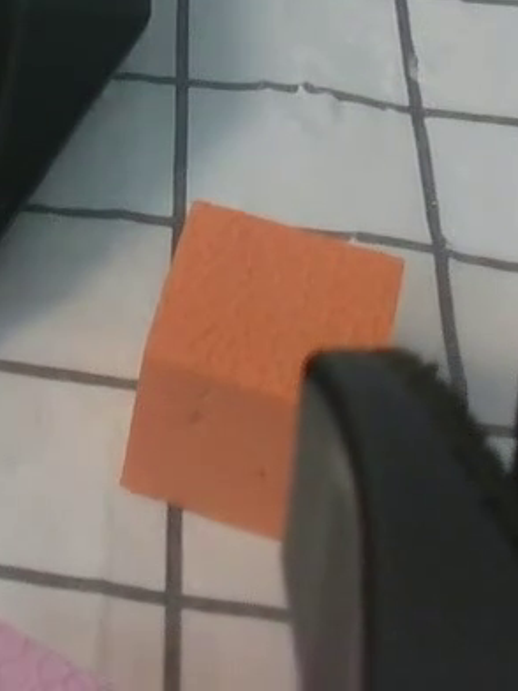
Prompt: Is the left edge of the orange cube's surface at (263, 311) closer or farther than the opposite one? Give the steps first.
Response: Normal (right, down, forward): [0.17, -0.61, -0.78]
Result: Closer.

